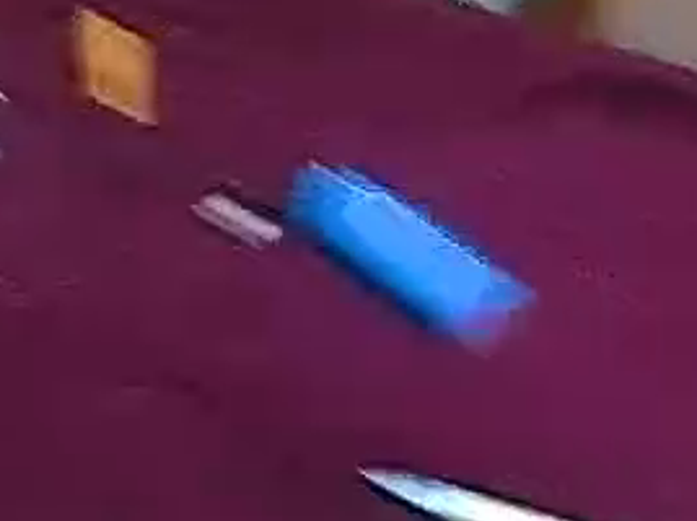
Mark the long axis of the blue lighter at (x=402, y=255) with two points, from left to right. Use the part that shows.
(x=291, y=183) and (x=512, y=329)
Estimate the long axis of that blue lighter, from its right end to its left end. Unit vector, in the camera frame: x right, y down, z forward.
x=-0.79, y=-0.51, z=0.32
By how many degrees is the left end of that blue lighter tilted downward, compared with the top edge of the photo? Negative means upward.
-33
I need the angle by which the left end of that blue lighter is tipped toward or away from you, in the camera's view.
17° away.
